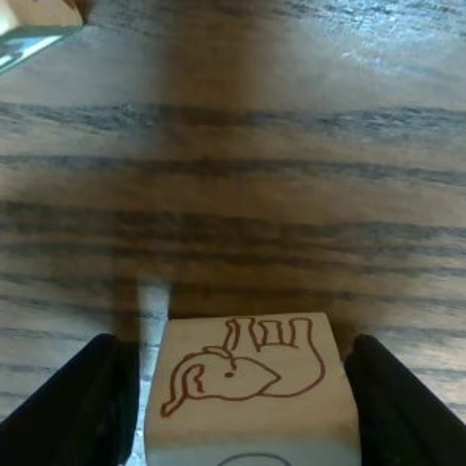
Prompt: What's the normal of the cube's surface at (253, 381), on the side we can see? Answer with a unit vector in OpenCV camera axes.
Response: (-0.04, -0.89, -0.45)

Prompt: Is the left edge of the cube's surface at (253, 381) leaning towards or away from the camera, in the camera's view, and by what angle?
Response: 1 deg away

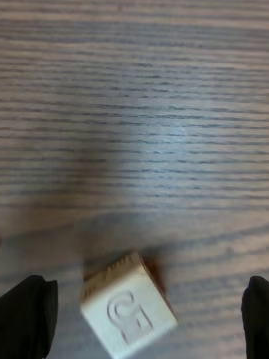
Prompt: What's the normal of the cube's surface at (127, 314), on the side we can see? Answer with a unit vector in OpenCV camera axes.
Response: (0.09, 0.00, -1.00)

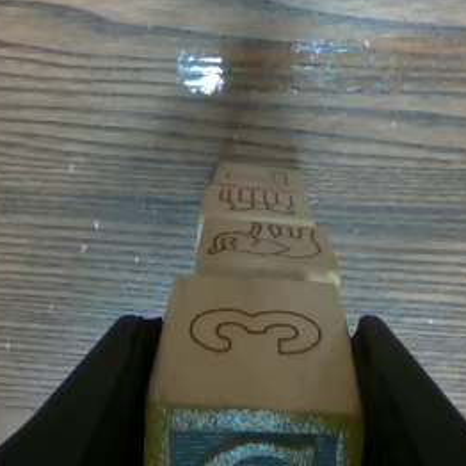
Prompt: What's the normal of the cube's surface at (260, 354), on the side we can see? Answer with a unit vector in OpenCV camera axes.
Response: (0.07, -0.83, -0.55)

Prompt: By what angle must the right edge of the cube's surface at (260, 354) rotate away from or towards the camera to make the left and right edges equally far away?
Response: Turn it 8 deg towards the camera

